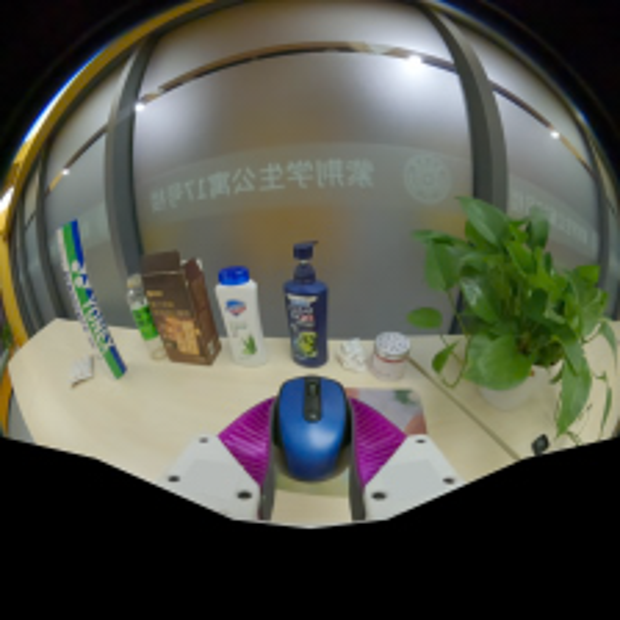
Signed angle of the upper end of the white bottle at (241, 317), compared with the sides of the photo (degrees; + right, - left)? -11
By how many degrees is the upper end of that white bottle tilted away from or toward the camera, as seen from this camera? 28° toward
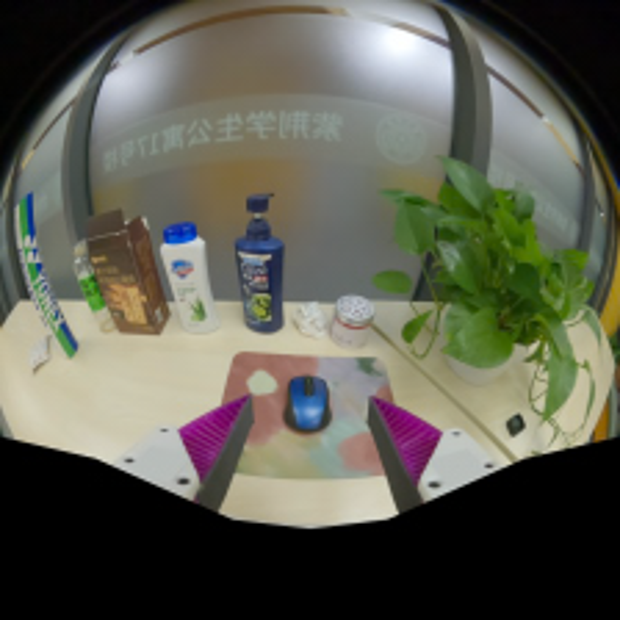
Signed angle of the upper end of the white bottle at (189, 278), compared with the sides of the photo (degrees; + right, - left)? -14
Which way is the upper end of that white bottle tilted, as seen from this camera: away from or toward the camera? toward
